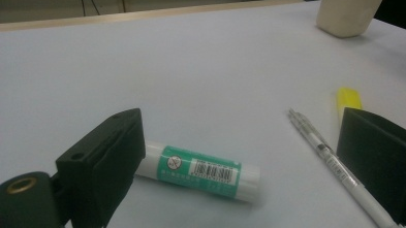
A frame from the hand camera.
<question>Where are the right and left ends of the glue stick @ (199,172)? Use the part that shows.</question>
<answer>(258,185) and (140,158)</answer>
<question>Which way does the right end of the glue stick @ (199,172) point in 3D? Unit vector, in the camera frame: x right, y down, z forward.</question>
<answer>(0.97, 0.20, -0.15)</answer>
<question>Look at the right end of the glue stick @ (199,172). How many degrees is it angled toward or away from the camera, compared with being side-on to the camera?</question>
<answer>7 degrees toward</answer>
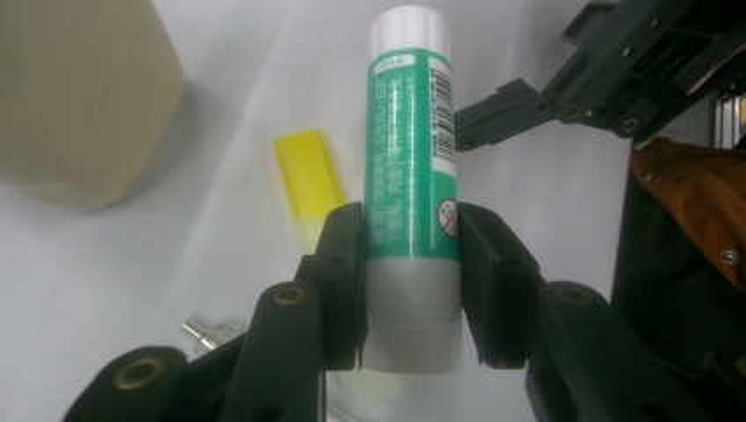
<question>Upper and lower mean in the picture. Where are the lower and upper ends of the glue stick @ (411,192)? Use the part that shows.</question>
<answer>(414,372) and (408,6)</answer>
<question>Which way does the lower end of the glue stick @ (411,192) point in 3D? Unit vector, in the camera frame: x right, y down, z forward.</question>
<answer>(-0.01, 0.98, -0.20)</answer>
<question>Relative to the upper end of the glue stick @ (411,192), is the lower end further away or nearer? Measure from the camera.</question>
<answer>nearer</answer>
